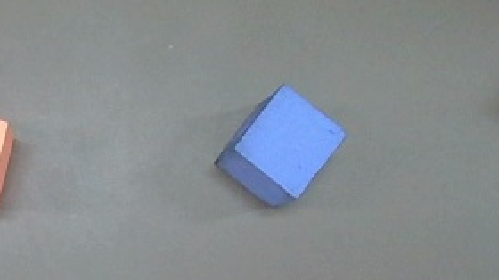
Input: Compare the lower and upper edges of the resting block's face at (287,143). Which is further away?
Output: Upper
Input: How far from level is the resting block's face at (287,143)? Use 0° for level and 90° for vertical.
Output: 1 degree
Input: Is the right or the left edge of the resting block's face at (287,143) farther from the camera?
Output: Right
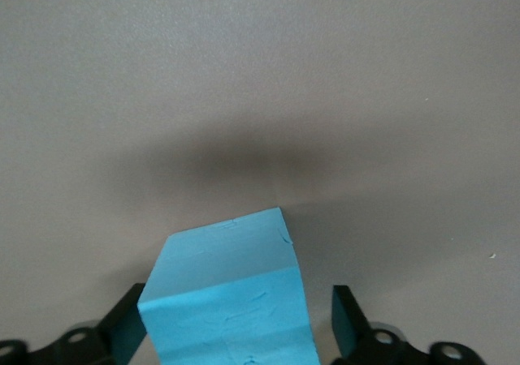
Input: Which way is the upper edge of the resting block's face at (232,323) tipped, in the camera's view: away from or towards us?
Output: Towards
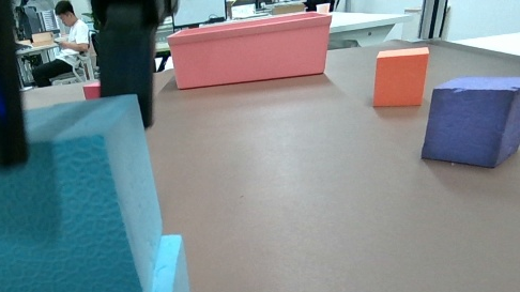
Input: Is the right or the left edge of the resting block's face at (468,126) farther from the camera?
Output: Left
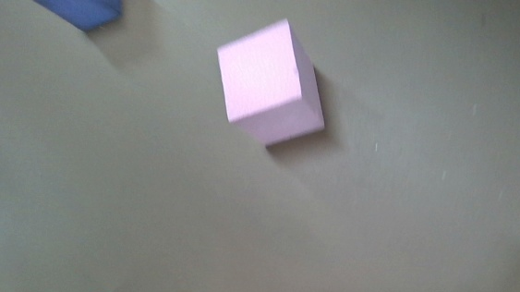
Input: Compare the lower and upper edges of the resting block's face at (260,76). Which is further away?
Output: Upper
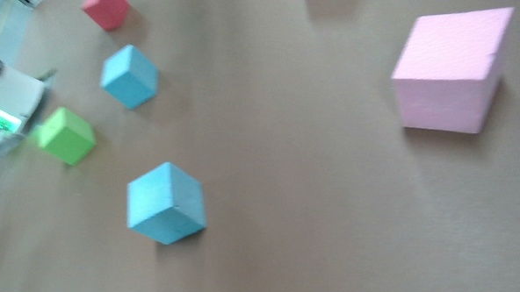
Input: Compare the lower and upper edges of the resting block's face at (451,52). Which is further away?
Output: Upper
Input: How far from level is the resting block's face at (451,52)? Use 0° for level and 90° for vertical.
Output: 1 degree
